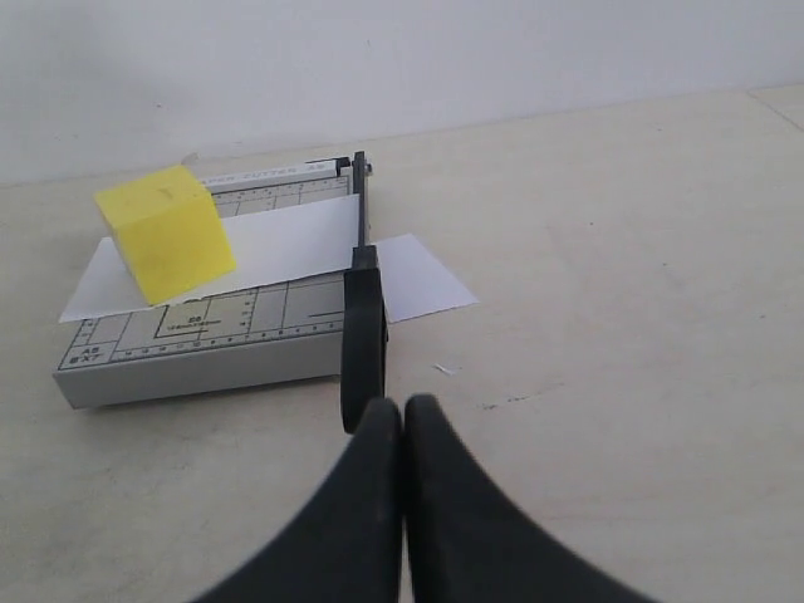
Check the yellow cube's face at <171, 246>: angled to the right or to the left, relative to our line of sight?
right
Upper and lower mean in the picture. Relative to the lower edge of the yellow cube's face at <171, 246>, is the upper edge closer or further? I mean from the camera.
closer
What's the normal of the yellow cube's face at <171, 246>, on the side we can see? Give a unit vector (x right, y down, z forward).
(0.58, 0.45, -0.68)
